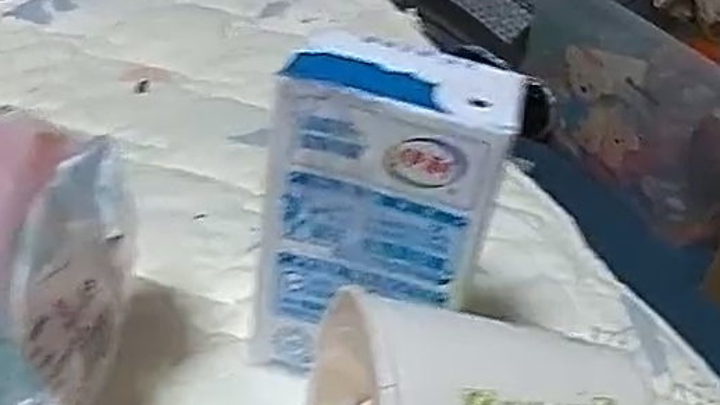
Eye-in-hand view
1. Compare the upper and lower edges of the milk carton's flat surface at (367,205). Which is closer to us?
Upper
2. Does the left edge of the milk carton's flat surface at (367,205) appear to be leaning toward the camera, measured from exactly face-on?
No
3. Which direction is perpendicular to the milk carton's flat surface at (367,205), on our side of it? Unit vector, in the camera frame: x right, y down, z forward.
[-0.23, 0.49, -0.84]
